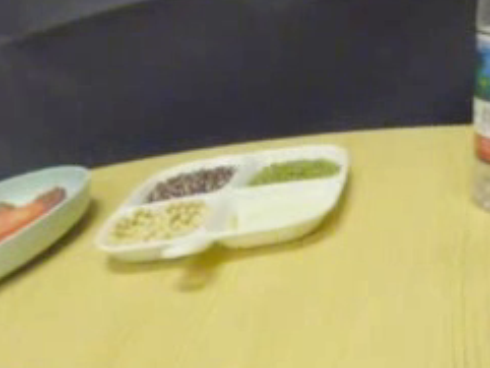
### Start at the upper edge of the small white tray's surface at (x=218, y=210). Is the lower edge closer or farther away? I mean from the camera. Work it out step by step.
Normal (right, down, forward): x=-0.16, y=-0.93, z=-0.34
Result: Closer

